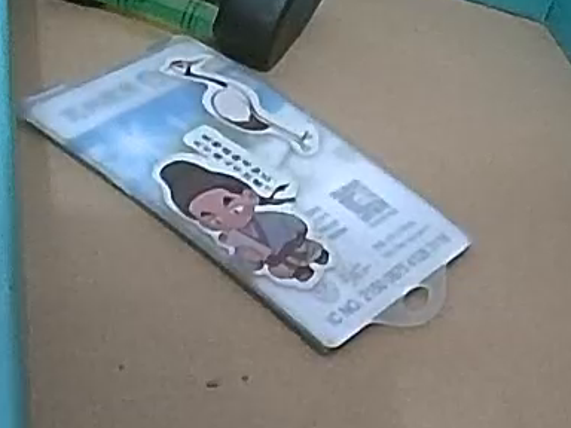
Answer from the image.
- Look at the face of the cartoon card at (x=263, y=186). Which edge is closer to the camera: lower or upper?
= the lower edge
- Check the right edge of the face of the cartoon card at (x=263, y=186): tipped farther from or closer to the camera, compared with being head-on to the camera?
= farther from the camera
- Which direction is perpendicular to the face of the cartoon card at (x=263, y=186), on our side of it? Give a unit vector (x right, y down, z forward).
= x=0.28, y=-0.70, z=-0.66
